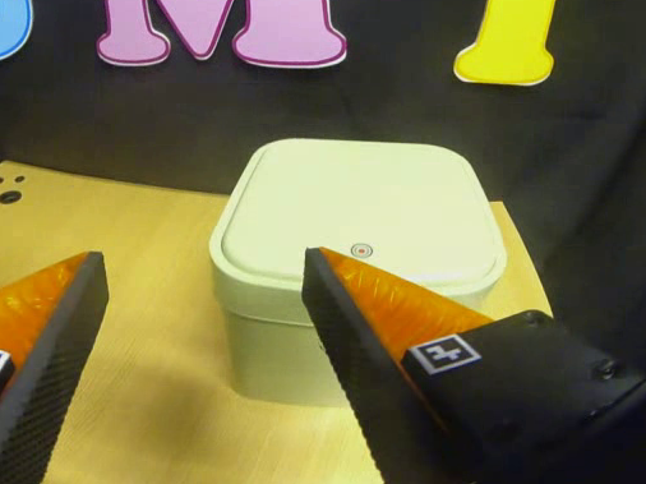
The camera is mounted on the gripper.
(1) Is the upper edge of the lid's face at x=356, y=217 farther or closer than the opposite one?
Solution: Farther.
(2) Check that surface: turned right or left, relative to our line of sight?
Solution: Right.
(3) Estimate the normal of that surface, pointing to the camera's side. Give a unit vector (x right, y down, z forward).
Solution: [0.10, -0.72, -0.69]
